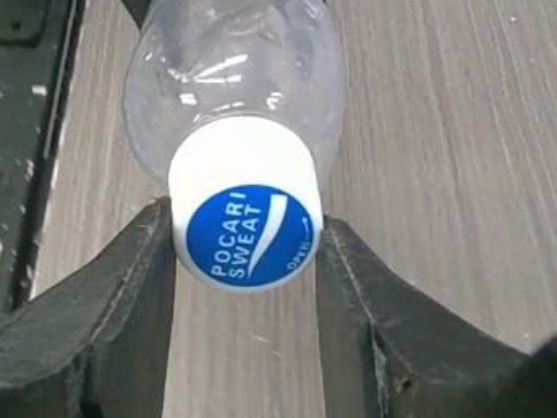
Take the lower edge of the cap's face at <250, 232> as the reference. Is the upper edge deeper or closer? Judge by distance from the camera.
Closer
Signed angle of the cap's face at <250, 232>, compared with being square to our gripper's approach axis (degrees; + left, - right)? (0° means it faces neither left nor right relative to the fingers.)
-5
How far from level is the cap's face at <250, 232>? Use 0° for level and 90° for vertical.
55 deg
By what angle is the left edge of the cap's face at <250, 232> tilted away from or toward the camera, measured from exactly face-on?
4 deg toward the camera
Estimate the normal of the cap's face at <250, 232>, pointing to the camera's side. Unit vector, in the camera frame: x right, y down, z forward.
(0.09, 0.46, -0.89)
